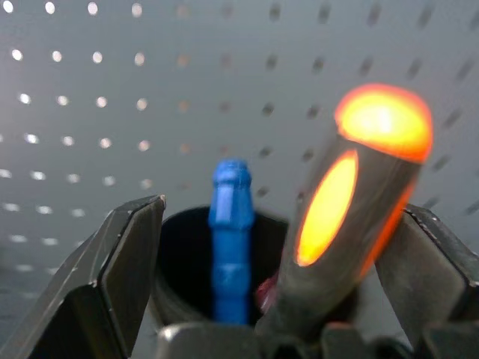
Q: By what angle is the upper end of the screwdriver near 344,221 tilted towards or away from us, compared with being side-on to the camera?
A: towards by 19°
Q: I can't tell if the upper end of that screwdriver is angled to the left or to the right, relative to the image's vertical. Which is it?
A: right
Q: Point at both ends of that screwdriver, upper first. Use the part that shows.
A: 412,91 and 277,347
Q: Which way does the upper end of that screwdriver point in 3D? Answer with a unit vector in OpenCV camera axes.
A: [0.34, -0.89, -0.29]
